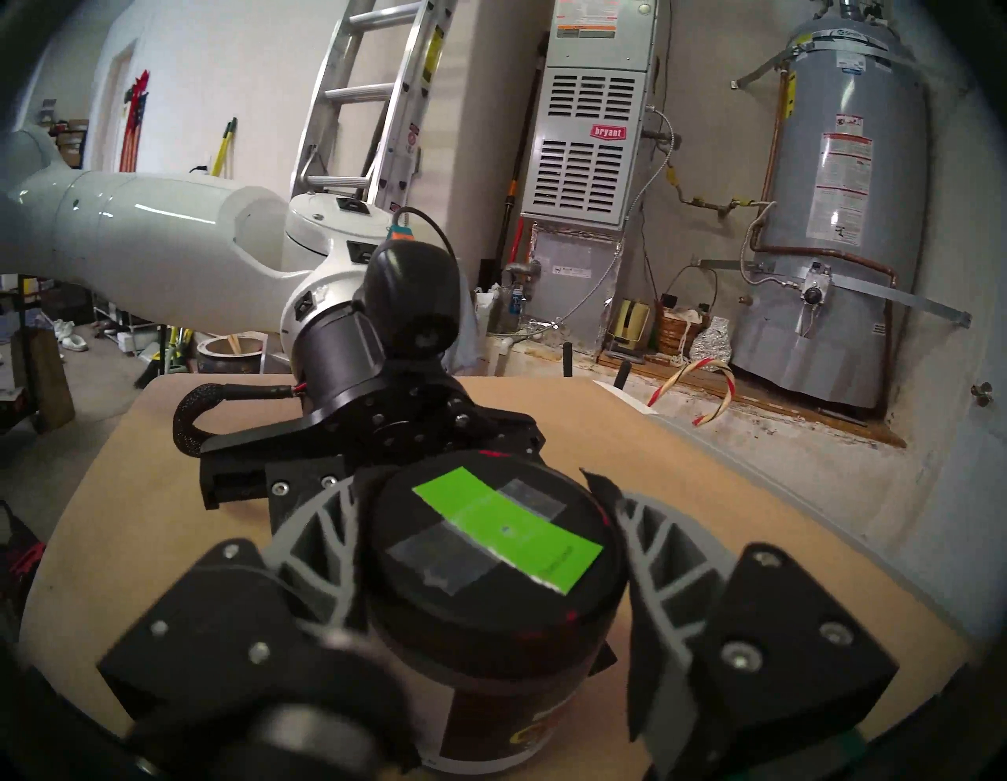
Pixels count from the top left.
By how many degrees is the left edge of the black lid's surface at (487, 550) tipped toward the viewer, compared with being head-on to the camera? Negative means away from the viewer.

6

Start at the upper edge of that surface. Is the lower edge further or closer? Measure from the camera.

Closer.

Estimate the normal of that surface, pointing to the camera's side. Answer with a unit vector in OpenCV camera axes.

(0.10, -0.92, -0.39)

